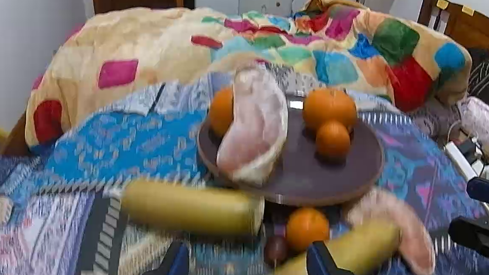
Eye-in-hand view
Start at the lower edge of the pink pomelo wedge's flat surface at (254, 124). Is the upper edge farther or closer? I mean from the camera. farther
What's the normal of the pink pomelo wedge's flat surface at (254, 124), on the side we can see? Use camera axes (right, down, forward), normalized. [-0.03, -0.28, -0.96]
